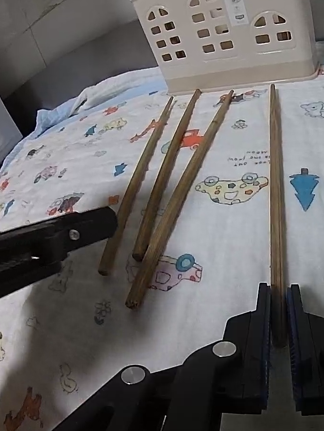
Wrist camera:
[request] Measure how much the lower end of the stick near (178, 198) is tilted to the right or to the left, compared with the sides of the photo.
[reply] 25° left
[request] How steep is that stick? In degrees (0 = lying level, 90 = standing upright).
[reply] 0°
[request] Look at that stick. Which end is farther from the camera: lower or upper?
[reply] upper
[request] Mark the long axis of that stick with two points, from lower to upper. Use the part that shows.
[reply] (133, 309) and (233, 91)
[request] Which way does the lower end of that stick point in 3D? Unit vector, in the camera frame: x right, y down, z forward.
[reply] [-0.36, 0.76, -0.55]
